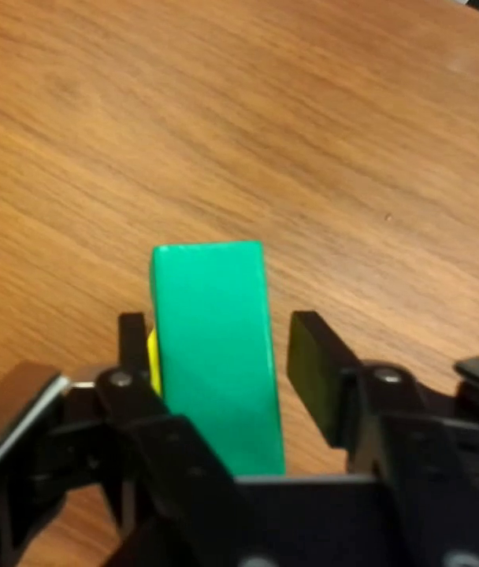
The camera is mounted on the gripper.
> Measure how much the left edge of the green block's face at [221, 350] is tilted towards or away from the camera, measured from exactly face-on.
Towards by 7 degrees.
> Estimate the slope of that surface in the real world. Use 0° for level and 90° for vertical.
2 degrees.
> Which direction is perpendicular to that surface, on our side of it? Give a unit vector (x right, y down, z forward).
[0.14, -0.17, -0.98]
